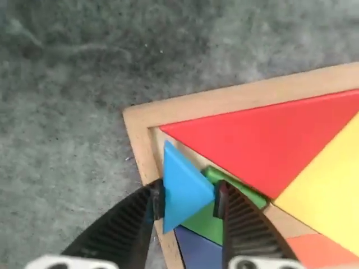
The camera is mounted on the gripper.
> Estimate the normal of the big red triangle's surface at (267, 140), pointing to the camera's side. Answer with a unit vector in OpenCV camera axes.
x=0.07, y=0.39, z=-0.92
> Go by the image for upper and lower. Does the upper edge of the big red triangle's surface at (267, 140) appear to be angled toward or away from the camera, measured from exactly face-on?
Toward the camera
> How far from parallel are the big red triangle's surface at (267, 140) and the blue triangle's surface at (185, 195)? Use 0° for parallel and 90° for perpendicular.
14°
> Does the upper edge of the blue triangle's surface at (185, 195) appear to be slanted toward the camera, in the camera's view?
Yes
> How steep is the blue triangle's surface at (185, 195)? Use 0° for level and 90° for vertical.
16°
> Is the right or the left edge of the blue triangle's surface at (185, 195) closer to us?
The right edge
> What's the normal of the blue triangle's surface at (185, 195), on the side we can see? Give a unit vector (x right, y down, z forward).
x=-0.16, y=0.29, z=-0.94
